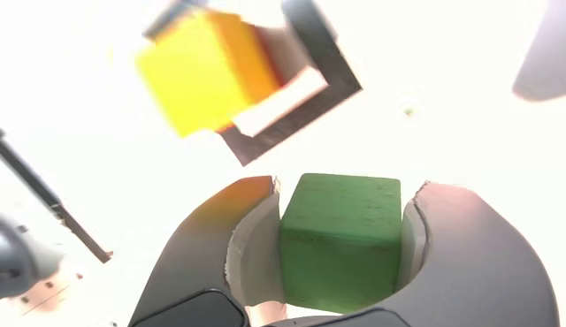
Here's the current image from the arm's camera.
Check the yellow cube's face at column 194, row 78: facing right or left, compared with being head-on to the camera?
left
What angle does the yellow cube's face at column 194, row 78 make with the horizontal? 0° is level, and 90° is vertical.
0°
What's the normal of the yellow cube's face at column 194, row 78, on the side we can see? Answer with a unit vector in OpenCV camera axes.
[-0.26, 0.34, -0.91]
